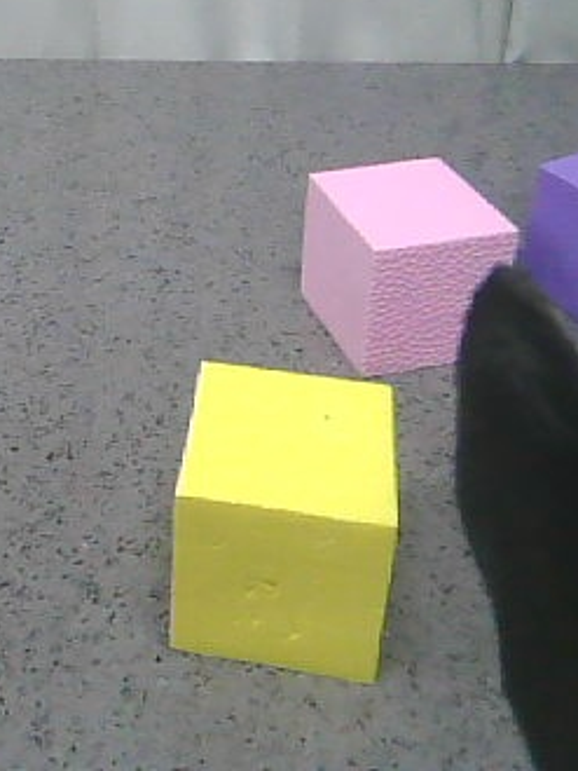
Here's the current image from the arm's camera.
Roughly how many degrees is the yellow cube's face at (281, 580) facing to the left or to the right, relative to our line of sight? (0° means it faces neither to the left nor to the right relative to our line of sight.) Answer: Left by 8°.
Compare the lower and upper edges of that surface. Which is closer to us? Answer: Upper.
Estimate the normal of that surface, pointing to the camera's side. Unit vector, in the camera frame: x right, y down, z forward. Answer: x=-0.08, y=0.62, z=-0.78
